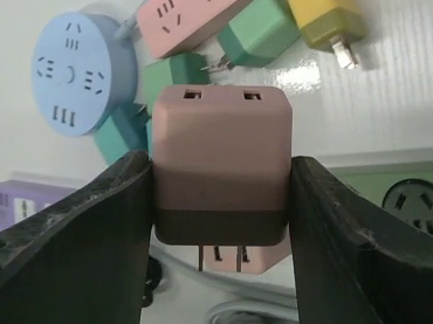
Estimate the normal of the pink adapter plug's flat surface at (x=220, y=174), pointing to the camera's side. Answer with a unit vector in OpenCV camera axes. [-0.06, 0.31, -0.95]
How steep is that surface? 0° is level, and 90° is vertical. 33°
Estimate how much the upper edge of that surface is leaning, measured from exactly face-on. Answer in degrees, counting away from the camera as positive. -20
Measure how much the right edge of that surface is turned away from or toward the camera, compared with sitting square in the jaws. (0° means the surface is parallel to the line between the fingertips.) toward by 2°
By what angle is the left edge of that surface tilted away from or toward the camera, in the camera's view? away by 3°
